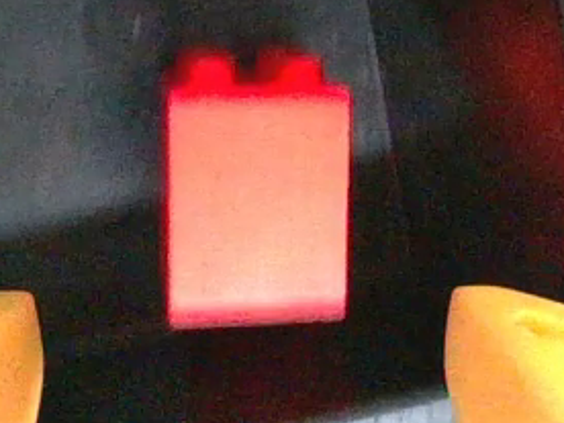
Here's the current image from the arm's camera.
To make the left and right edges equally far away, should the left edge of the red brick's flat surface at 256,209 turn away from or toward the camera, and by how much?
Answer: Turn it away from the camera by 9 degrees
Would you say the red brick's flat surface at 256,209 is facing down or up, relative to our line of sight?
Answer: Down
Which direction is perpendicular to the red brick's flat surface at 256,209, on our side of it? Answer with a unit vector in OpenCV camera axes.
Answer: [0.18, 0.30, -0.94]
